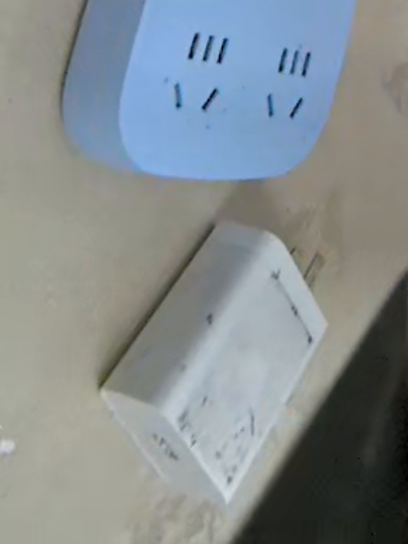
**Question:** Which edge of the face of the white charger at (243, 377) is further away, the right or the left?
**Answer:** The right edge

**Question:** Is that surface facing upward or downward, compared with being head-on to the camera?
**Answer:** Downward

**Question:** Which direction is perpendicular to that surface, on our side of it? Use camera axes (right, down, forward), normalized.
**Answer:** x=0.68, y=0.23, z=-0.70

